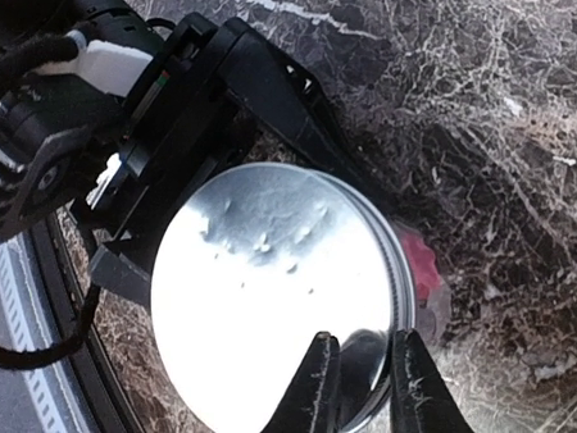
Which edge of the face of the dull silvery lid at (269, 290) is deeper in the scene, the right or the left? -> left
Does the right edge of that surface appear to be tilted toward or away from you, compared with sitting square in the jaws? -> toward
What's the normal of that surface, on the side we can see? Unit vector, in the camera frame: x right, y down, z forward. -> (-0.54, -0.16, -0.82)
